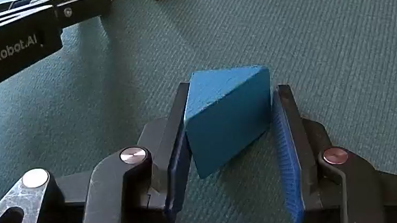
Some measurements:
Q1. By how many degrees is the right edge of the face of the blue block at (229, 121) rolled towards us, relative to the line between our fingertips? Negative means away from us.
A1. -43

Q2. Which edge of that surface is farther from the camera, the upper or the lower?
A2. lower

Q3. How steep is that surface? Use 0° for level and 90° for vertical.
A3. 77°

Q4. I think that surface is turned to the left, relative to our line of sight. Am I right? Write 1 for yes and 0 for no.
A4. 0

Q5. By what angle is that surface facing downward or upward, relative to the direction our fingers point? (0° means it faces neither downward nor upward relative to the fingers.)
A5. 1° down

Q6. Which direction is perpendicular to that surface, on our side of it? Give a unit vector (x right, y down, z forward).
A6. (0.61, 0.42, -0.68)

